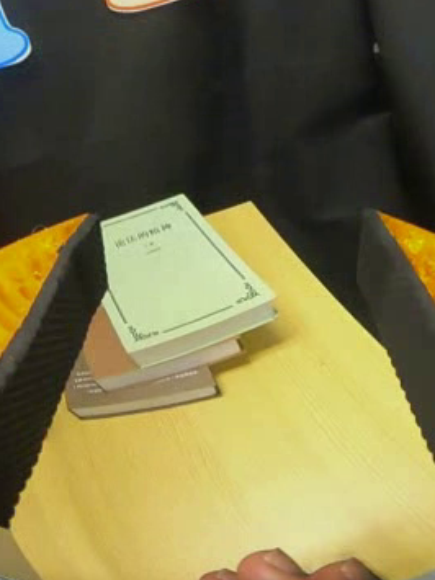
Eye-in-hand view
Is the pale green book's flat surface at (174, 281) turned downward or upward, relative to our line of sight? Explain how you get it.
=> Normal (right, down, forward): x=-0.25, y=-0.59, z=-0.77
Result: up
